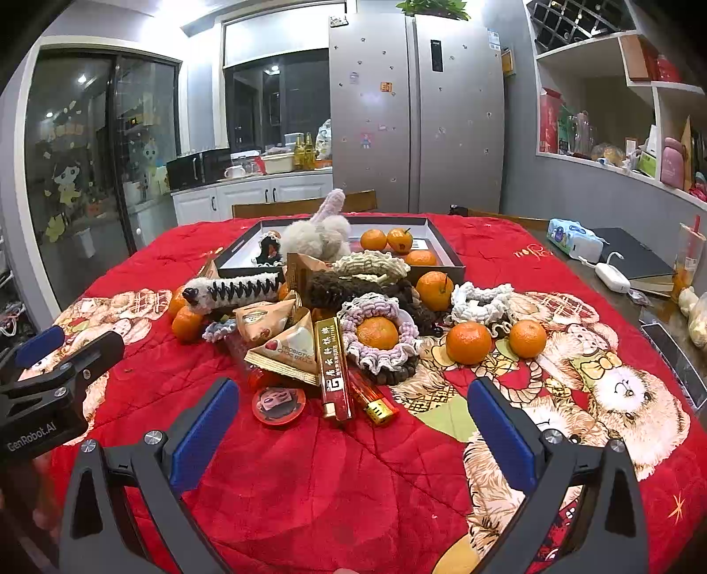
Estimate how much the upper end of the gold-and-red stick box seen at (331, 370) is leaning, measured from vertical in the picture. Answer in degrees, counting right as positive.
-8
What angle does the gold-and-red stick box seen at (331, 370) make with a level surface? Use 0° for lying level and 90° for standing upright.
18°
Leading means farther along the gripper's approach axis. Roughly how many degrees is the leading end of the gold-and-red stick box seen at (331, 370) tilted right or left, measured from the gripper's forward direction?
left by 11°
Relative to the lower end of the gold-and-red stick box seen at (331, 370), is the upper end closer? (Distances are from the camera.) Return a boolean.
false
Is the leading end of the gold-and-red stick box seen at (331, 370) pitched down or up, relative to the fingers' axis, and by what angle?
up by 35°
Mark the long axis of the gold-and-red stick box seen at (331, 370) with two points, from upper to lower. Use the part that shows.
(325, 317) and (339, 422)
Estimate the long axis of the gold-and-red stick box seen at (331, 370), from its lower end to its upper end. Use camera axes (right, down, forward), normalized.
x=-0.16, y=-0.73, z=0.67
